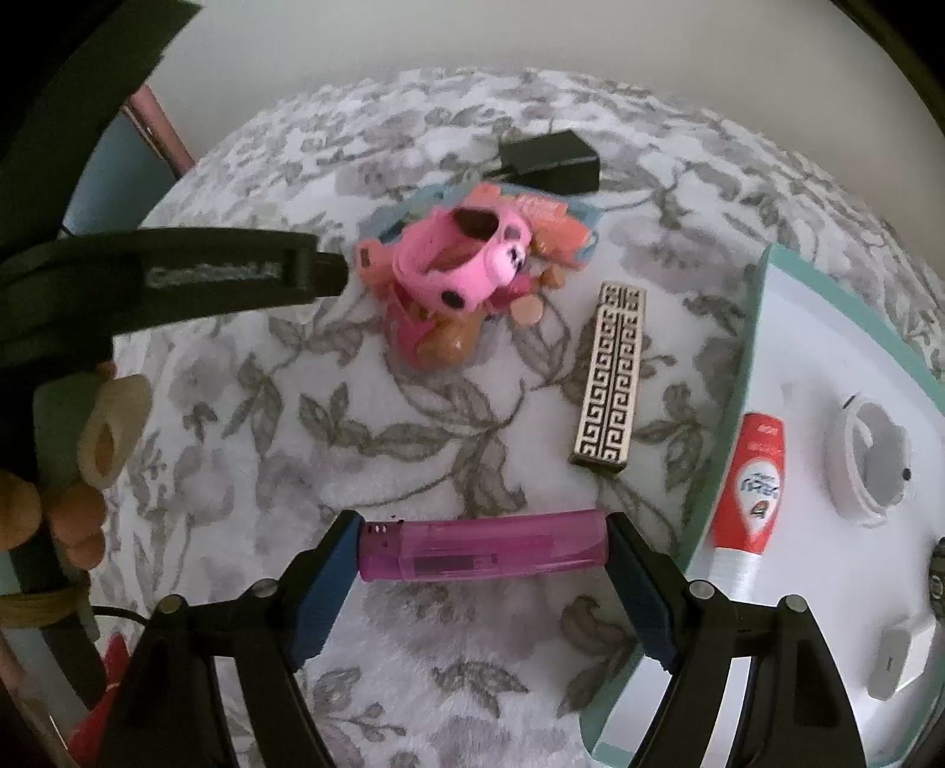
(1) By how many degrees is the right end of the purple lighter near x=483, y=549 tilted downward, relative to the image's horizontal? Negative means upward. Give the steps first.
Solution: Ends: right x=608, y=538; left x=358, y=549
Result: -3
